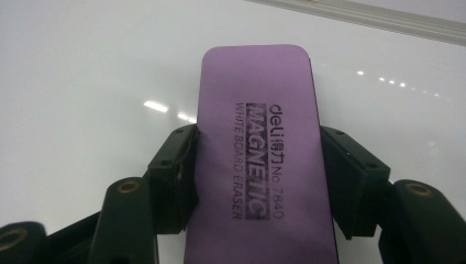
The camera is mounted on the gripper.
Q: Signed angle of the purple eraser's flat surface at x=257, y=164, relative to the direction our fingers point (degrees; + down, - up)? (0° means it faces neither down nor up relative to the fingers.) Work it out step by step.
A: Normal (right, down, forward): x=-0.07, y=-0.34, z=-0.94
Fingers: x=-0.01, y=-0.31, z=0.95
Result: -38
